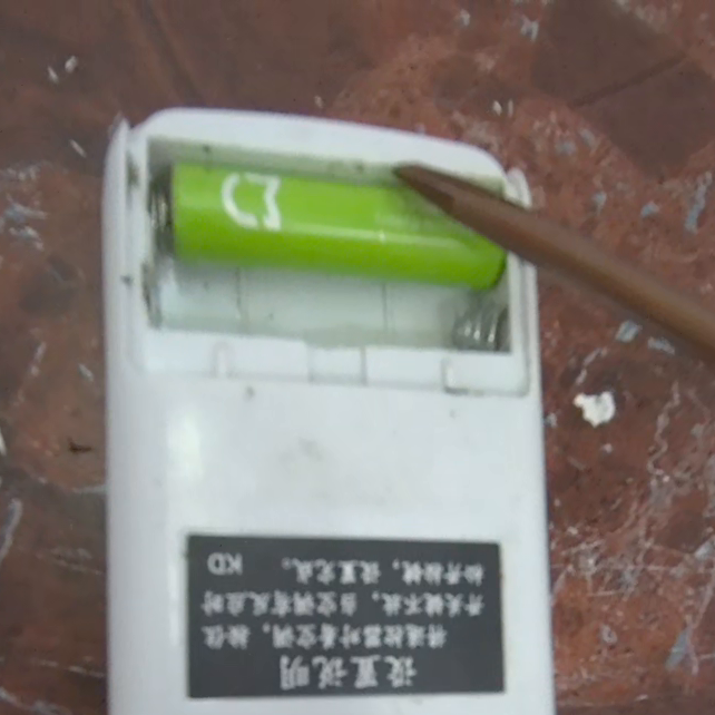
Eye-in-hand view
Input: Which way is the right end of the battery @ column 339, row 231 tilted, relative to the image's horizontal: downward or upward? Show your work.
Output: Ends: right column 506, row 257; left column 166, row 204
Result: down
